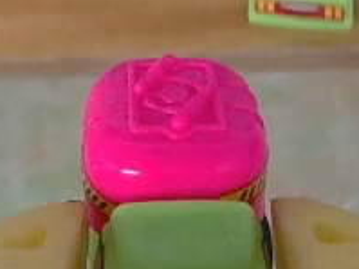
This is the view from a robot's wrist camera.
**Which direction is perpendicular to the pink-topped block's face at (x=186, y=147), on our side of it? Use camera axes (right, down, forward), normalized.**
(0.01, -0.66, -0.75)

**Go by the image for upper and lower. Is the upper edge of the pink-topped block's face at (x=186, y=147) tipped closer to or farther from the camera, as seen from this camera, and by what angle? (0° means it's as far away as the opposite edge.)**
farther by 41 degrees

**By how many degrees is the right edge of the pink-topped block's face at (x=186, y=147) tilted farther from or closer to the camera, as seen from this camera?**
farther by 1 degree

